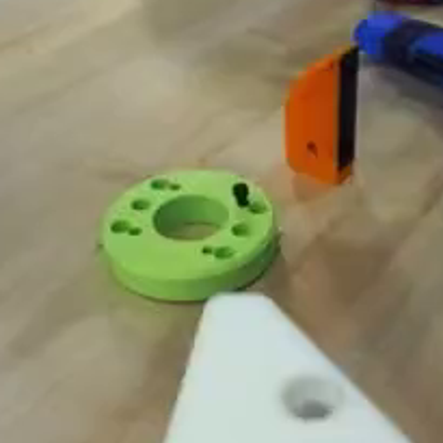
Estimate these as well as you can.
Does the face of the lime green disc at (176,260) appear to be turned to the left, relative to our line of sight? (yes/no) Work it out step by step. Normal (right, down, forward): (-0.08, -0.77, -0.64)
Result: Yes.
